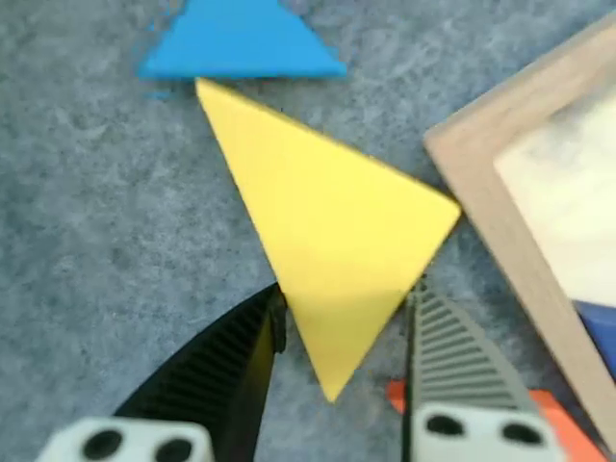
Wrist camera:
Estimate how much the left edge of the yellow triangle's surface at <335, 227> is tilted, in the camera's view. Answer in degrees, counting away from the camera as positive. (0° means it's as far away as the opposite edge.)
6
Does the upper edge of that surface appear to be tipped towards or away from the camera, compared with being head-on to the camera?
Towards the camera
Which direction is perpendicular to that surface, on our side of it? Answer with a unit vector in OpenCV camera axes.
(-0.15, 0.40, -0.90)
